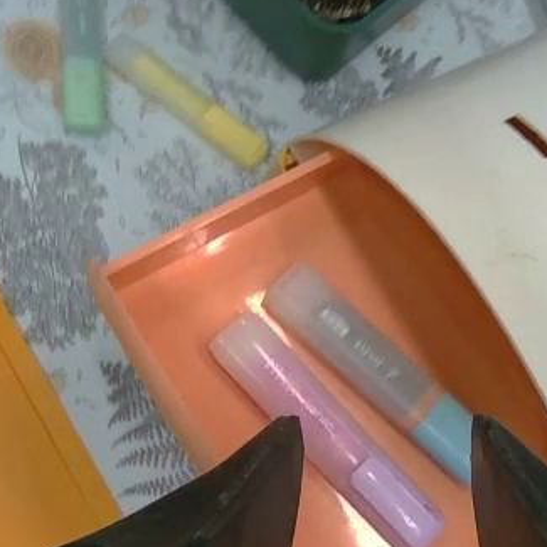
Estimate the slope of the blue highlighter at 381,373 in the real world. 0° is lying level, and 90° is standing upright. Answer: 3°.
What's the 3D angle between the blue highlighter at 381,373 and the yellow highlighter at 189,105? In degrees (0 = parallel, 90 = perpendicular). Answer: 6°.
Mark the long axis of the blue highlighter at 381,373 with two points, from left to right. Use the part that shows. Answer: 279,280 and 484,467
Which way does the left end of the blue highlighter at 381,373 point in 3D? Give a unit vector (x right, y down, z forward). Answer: (-0.73, -0.67, 0.11)
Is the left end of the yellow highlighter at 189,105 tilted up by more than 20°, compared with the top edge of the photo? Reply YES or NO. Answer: YES
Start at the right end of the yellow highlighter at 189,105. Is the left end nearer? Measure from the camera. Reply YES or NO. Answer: NO
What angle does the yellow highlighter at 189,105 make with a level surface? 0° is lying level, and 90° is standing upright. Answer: 5°.
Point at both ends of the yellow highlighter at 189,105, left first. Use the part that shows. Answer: 108,43 and 263,160
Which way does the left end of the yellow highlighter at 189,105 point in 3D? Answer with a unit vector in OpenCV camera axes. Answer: (-0.80, -0.59, 0.11)
